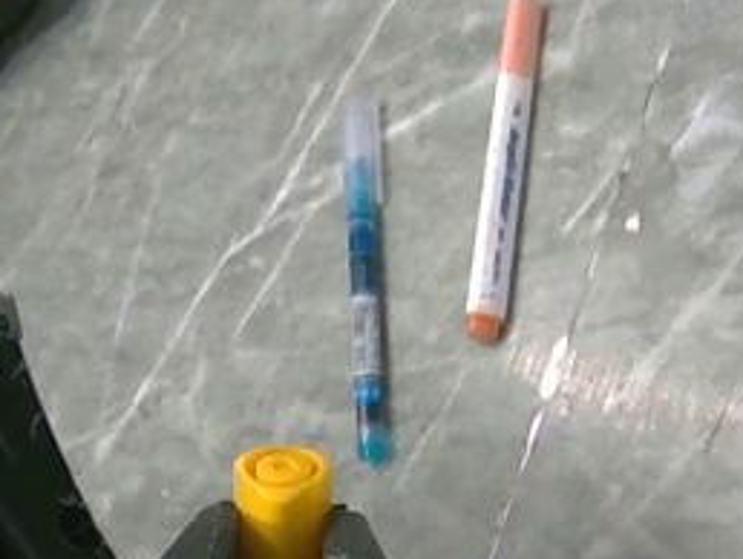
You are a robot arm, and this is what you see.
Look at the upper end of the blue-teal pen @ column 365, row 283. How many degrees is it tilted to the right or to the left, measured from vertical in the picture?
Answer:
Left by 2 deg.
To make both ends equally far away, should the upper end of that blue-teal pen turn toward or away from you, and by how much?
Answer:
Turn it toward me by 26 deg.
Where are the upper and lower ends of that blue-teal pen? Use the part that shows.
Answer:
column 358, row 99 and column 373, row 462
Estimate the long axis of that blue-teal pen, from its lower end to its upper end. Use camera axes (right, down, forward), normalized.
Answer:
x=-0.04, y=-0.90, z=0.42
